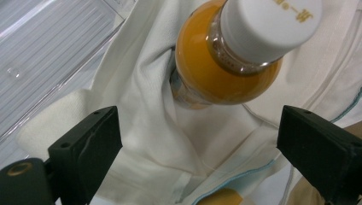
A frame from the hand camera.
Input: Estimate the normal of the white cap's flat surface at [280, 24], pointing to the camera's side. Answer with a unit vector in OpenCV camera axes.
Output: x=0.06, y=0.00, z=-1.00
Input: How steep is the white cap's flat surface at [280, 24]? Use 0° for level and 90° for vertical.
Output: 4°
